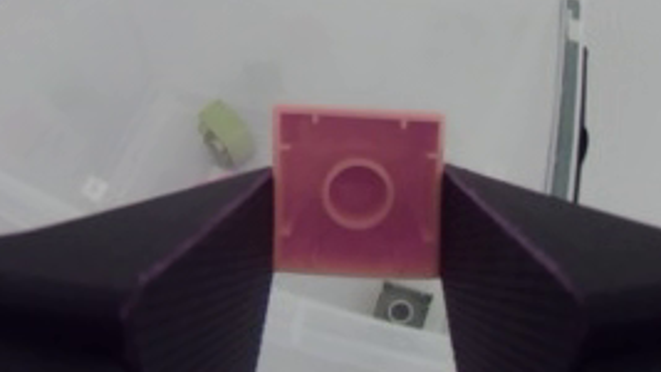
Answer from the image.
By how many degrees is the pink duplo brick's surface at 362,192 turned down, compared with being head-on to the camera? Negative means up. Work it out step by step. Normal (right, down, forward): (-0.06, 0.22, -0.97)
Result: 13
